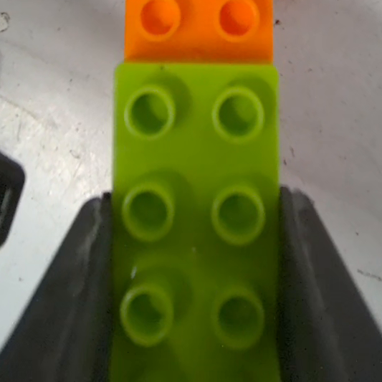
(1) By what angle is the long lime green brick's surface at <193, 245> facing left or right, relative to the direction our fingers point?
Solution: 0°
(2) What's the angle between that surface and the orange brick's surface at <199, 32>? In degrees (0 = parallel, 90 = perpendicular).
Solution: 2°
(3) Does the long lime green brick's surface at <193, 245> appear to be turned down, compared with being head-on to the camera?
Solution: yes
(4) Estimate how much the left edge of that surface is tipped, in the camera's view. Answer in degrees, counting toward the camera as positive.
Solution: -1
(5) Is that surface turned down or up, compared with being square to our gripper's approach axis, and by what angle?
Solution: 28° up
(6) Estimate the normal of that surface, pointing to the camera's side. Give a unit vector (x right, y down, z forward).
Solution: [-0.03, 0.40, -0.92]
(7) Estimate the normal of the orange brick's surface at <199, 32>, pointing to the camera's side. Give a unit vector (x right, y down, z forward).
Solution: [-0.05, 0.37, -0.93]
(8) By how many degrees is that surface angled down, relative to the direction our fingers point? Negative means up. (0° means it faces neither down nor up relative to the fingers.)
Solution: -29
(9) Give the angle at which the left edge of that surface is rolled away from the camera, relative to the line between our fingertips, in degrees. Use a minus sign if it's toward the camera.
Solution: 2
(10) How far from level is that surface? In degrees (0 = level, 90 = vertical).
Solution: 2°
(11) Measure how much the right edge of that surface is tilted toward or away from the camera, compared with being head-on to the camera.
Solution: 2° toward
